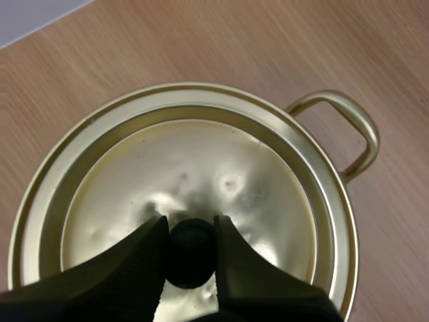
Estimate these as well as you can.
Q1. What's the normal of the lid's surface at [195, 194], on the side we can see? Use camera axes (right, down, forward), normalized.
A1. x=0.04, y=-0.12, z=-0.99

